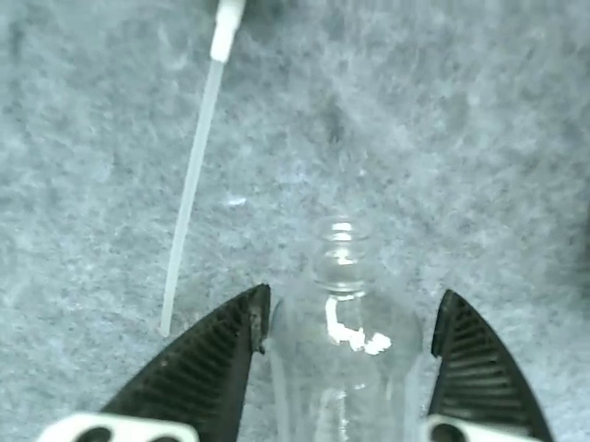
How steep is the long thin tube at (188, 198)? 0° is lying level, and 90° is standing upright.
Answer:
0°
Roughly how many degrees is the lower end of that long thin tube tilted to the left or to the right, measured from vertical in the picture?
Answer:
left by 12°
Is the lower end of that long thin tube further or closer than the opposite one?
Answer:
further
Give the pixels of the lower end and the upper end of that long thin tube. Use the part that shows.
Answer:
(159, 336) and (216, 61)
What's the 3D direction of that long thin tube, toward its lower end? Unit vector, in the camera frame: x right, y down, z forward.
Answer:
[-0.28, 0.88, 0.38]
